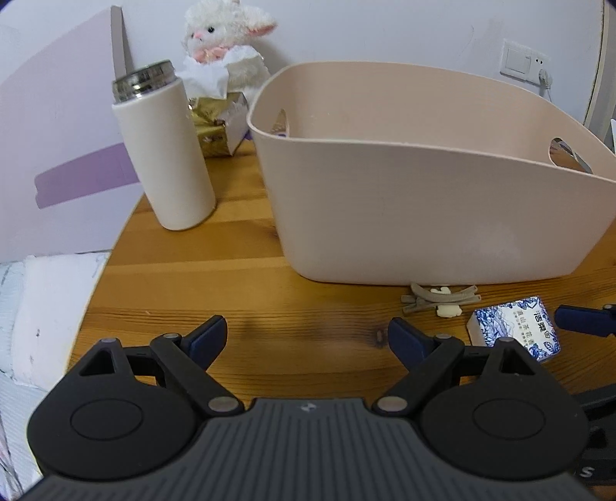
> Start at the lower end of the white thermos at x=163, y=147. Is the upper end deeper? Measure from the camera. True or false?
False
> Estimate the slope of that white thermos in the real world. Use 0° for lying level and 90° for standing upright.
87°
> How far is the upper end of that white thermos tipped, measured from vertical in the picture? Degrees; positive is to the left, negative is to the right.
17
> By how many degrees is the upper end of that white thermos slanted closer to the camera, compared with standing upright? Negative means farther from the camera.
1
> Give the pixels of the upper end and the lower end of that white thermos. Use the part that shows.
x=142, y=67 and x=190, y=227
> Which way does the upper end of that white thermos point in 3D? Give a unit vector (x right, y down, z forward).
(-0.02, -0.67, -0.74)
